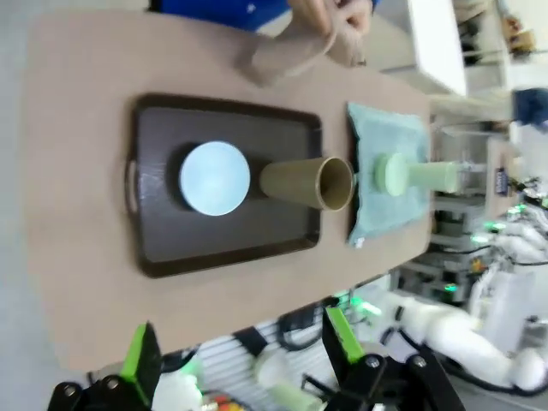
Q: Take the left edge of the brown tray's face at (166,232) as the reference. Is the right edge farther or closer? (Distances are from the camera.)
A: Farther
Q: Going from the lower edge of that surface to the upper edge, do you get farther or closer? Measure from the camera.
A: Closer
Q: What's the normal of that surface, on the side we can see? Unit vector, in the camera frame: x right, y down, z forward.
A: [0.61, 0.10, -0.79]
